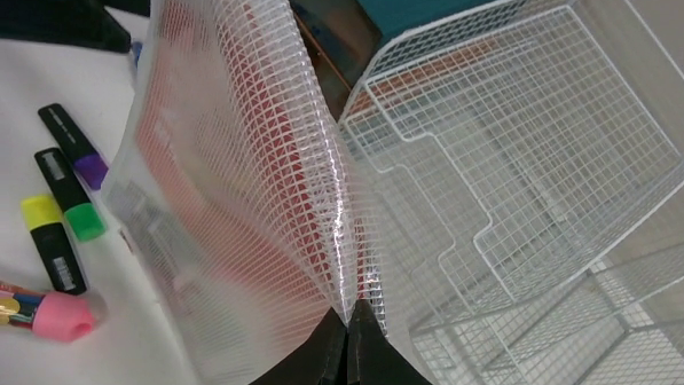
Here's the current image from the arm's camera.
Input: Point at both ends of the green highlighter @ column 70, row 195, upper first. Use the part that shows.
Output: column 42, row 150 and column 95, row 237
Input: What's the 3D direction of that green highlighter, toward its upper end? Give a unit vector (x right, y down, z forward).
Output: (-0.56, -0.79, 0.26)
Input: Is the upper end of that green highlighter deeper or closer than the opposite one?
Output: Deeper.
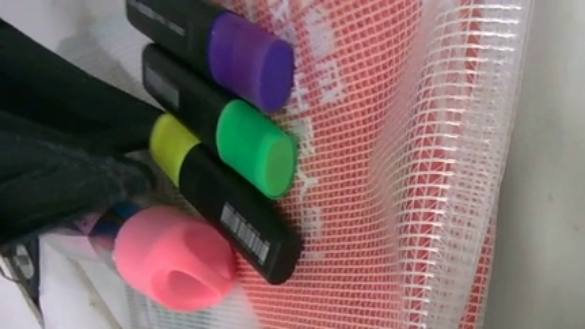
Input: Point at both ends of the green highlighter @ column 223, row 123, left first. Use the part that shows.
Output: column 138, row 57 and column 295, row 180
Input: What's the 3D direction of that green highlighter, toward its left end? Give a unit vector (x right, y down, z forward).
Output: (-0.56, -0.42, 0.71)
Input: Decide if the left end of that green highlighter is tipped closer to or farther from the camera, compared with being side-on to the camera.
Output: Farther.
